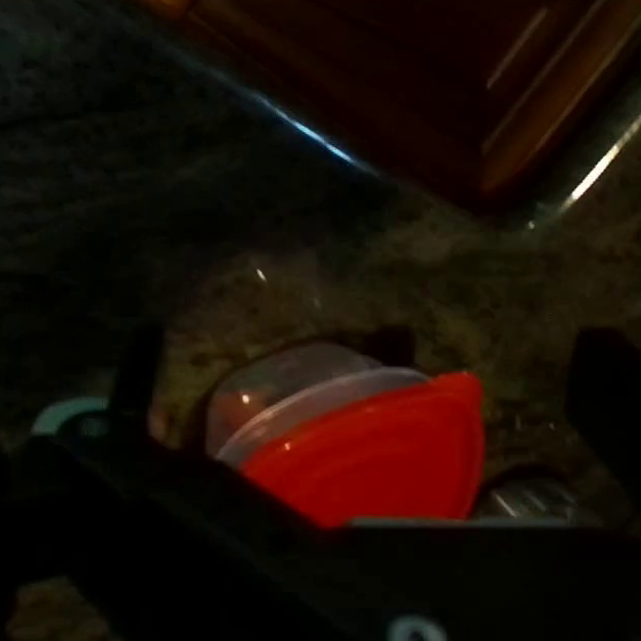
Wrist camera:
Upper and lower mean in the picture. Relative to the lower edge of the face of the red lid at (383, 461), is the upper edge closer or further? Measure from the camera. closer
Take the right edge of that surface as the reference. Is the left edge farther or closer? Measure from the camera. closer
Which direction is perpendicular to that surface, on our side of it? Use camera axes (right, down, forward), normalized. (0.40, 0.62, -0.68)
